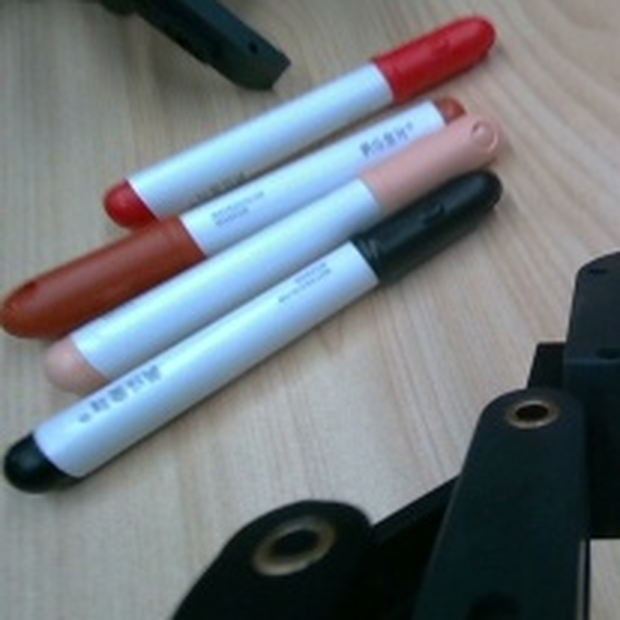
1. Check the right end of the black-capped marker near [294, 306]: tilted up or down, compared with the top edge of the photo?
up
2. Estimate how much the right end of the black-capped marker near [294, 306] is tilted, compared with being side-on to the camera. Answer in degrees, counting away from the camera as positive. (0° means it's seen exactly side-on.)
0
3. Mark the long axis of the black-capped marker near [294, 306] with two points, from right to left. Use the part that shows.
[498, 181] and [10, 480]
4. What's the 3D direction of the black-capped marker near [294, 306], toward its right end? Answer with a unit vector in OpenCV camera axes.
x=0.83, y=-0.56, z=0.01
